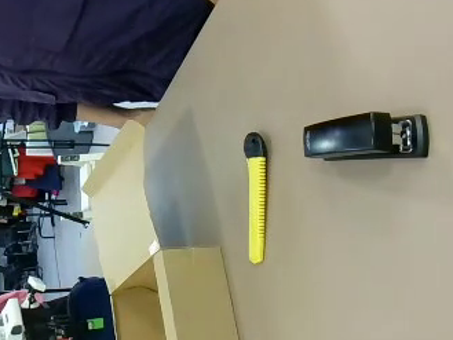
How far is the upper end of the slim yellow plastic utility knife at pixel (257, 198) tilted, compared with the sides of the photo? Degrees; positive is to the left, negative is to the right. 1
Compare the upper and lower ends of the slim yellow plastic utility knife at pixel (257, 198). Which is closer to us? The upper end
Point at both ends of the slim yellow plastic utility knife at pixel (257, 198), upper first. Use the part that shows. (256, 132) and (257, 263)
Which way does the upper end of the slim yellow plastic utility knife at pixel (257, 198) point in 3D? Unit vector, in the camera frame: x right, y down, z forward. (-0.02, -1.00, -0.09)
